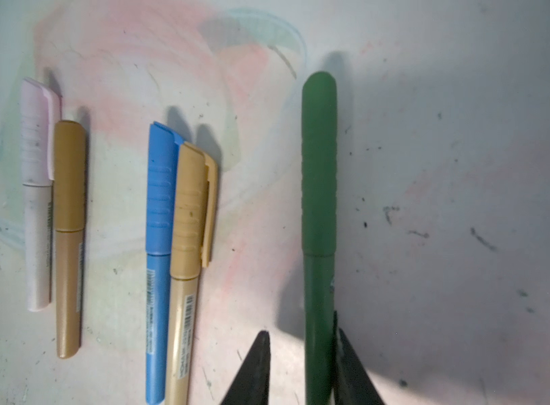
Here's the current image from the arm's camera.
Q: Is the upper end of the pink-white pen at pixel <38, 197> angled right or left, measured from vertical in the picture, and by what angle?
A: 0°.
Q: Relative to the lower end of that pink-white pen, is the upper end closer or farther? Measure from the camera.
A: Closer.
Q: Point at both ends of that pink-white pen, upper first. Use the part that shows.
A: <37, 80> and <38, 310>
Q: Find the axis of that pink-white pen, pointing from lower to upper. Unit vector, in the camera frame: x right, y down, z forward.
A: x=0.19, y=-0.97, z=-0.16
